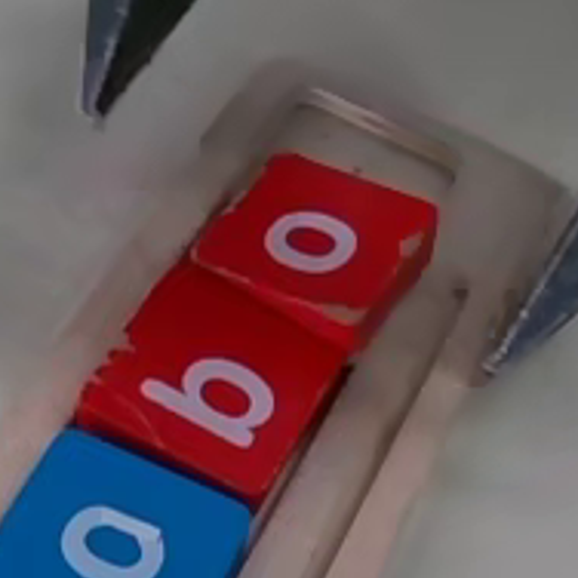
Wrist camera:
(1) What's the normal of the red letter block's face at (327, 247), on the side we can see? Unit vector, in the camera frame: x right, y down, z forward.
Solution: [0.17, -0.69, -0.71]
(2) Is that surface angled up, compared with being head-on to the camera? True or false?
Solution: True
